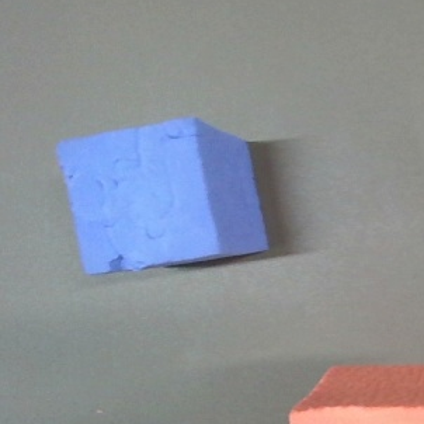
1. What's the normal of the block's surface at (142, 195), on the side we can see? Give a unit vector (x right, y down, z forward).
(-0.42, -0.02, -0.91)
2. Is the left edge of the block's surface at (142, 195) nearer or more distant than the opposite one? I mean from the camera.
more distant
